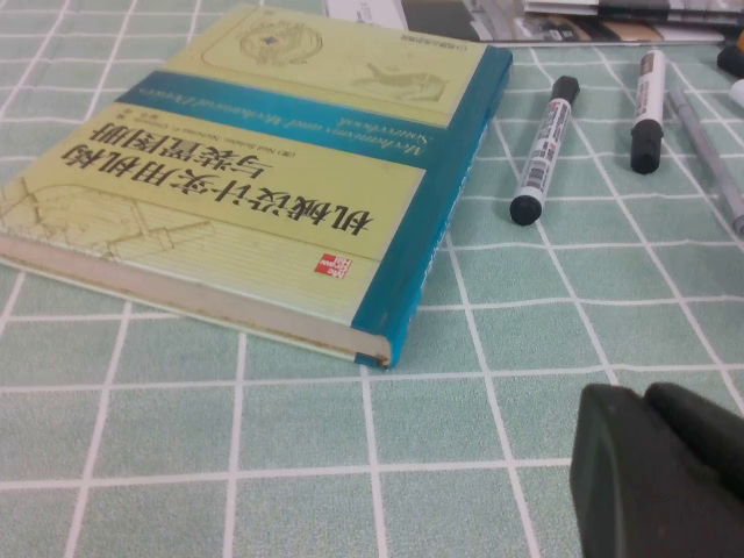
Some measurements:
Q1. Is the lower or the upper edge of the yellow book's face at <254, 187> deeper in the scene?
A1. upper

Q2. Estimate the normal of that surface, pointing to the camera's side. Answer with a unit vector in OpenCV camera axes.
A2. (0.05, -0.74, -0.68)

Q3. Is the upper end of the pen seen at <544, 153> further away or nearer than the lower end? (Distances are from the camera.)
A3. further away

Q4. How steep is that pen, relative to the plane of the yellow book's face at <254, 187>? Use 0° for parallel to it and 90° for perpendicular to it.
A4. 2°

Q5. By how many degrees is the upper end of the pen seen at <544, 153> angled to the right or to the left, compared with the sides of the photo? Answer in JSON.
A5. {"direction": "right", "degrees": 18}

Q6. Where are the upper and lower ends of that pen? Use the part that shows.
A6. <570, 76> and <520, 225>

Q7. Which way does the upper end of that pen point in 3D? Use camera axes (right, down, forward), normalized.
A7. (0.33, -0.60, 0.73)

